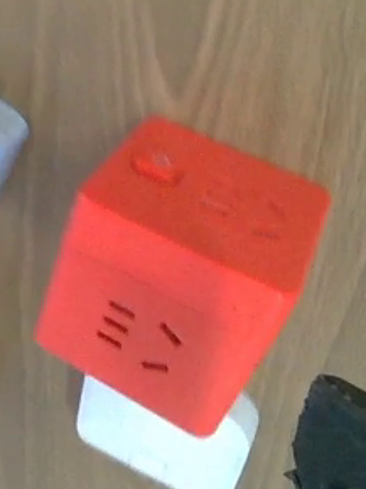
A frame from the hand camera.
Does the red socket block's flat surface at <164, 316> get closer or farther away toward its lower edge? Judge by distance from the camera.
farther away
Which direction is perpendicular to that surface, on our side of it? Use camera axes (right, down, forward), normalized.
(-0.29, 0.51, -0.81)
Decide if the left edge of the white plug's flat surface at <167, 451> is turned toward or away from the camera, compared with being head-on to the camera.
away
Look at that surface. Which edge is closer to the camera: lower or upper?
upper
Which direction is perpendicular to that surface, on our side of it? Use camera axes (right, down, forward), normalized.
(-0.30, 0.49, -0.82)
